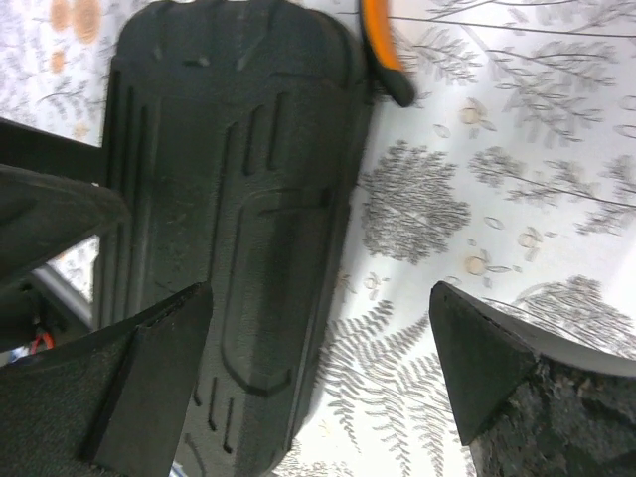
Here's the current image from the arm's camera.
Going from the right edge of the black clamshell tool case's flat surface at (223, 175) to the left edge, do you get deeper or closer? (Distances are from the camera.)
Deeper.
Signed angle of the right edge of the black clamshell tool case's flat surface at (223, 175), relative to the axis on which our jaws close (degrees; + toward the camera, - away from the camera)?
30
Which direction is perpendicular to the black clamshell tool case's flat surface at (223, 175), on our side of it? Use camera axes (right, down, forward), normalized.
x=-0.52, y=0.11, z=-0.85
